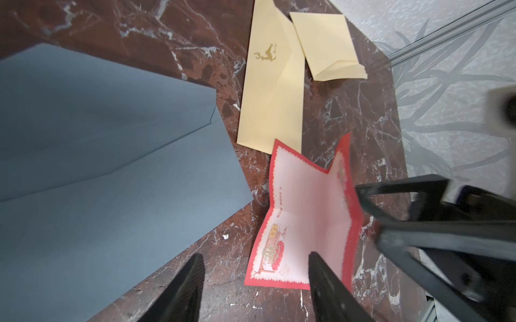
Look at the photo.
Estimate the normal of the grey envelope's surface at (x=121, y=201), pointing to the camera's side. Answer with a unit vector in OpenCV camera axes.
x=0.59, y=-0.12, z=-0.80
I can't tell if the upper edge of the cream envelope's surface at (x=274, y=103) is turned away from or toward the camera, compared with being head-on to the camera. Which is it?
away
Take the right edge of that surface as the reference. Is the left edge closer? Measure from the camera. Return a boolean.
true
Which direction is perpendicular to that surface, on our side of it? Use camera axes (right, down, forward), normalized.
x=0.61, y=-0.13, z=-0.78
